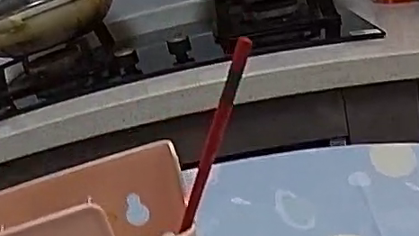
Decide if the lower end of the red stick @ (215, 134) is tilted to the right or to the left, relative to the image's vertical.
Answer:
left
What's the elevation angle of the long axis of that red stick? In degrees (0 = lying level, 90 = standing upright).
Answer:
57 degrees
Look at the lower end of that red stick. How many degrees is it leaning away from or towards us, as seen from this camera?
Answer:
6 degrees away
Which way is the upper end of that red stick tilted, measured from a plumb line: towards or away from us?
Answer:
away
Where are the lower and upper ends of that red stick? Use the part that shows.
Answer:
(183, 233) and (247, 37)
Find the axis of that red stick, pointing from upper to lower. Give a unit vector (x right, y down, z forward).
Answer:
x=-0.31, y=0.95, z=0.08
